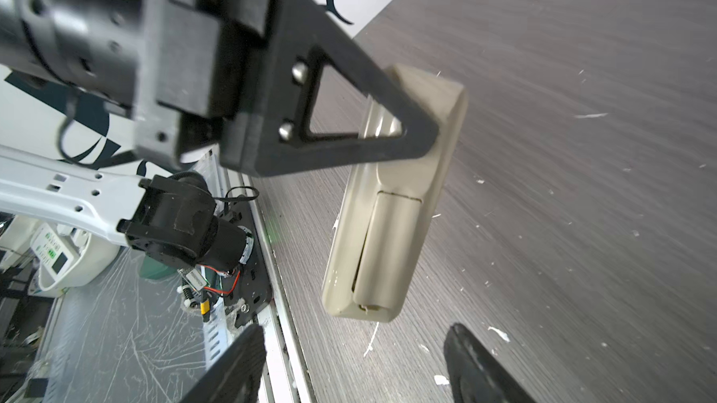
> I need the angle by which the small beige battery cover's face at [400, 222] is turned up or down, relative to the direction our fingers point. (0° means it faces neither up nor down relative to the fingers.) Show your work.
Normal (right, down, forward): (0.12, 0.24, -0.96)
Fingers: (-0.02, -0.51, 0.86)
Result: 17 deg up.
